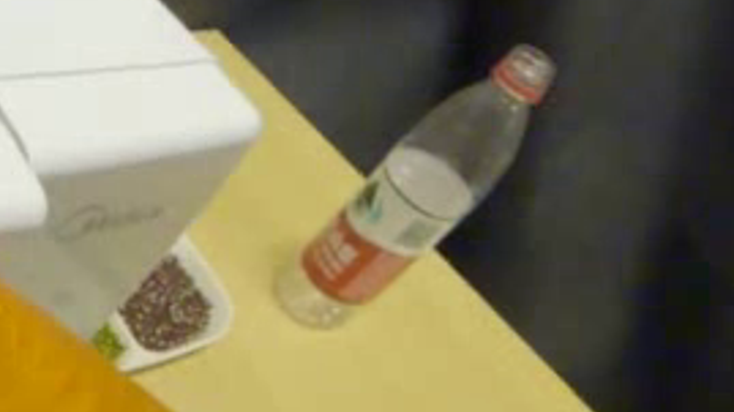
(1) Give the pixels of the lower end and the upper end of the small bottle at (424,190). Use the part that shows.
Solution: (291,315) and (541,53)
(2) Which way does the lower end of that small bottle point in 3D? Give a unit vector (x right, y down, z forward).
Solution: (-0.58, 0.67, 0.47)
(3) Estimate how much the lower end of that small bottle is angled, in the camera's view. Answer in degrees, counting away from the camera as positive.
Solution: 26
